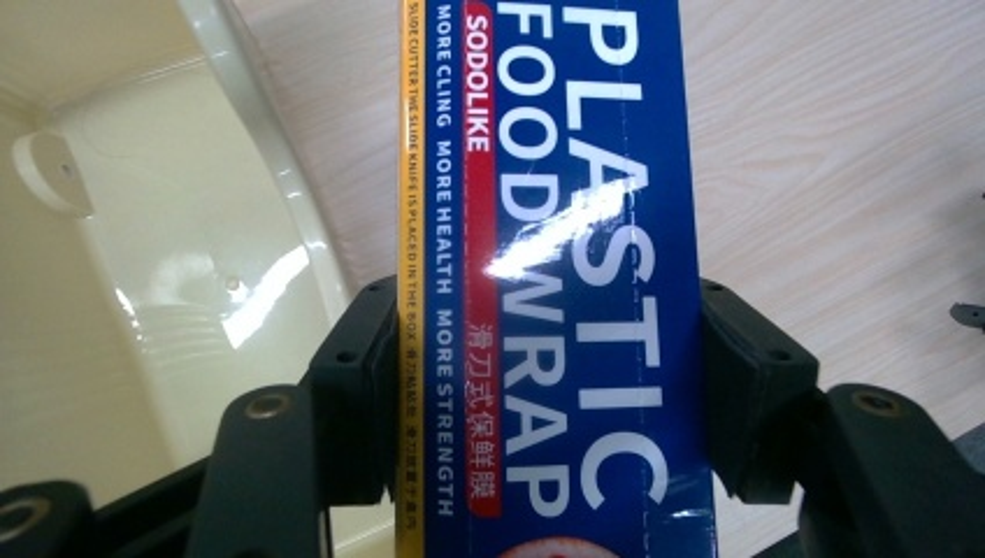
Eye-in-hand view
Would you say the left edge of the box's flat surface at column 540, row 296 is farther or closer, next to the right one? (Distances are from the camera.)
closer
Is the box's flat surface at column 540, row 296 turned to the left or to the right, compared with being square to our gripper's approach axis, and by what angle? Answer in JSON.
{"direction": "right", "degrees": 5}
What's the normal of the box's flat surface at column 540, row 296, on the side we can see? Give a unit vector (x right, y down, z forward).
x=0.07, y=-0.16, z=-0.98
